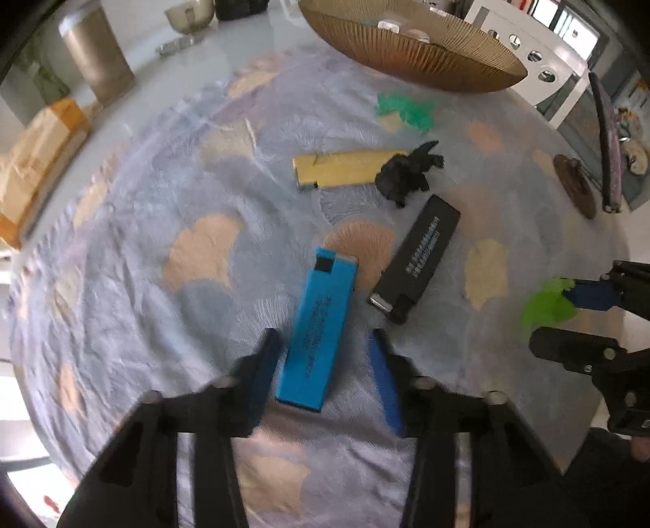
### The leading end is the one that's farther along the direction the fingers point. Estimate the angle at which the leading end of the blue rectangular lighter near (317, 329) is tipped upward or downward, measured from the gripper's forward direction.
58° up

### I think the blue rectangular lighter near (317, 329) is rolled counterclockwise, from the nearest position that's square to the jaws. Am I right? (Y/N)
N

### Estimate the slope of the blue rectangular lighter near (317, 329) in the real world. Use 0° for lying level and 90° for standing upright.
0°

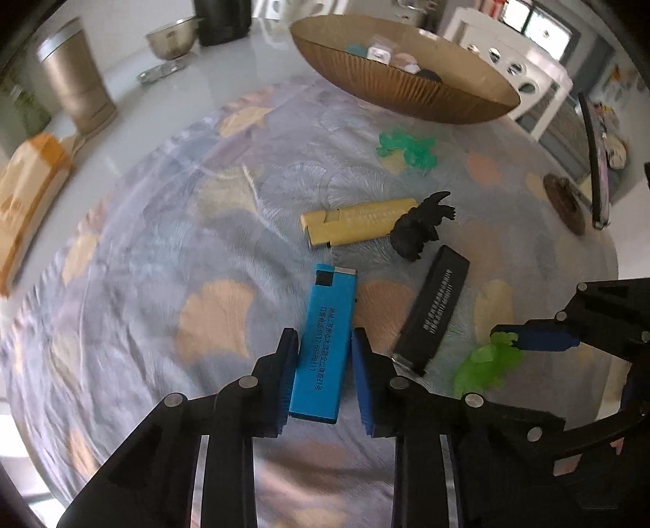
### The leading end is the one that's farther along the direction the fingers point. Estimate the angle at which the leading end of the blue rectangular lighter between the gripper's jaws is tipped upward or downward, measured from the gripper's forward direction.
48° up

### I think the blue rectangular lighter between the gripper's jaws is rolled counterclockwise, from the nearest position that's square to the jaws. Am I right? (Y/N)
N

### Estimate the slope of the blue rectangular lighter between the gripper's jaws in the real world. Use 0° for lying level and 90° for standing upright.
5°

